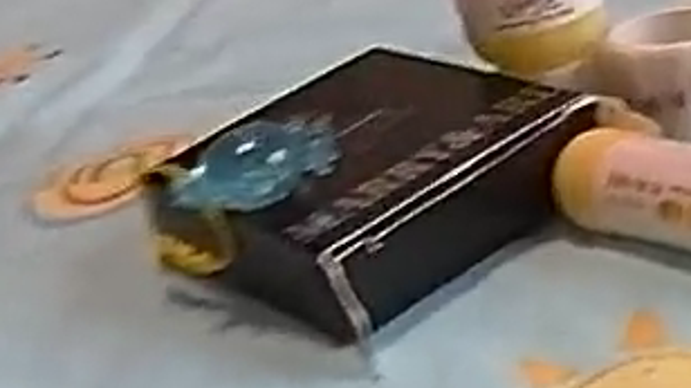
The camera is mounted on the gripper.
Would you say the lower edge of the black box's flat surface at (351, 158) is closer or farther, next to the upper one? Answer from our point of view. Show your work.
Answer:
Normal (right, down, forward): x=-0.22, y=-0.87, z=-0.44
Result: closer
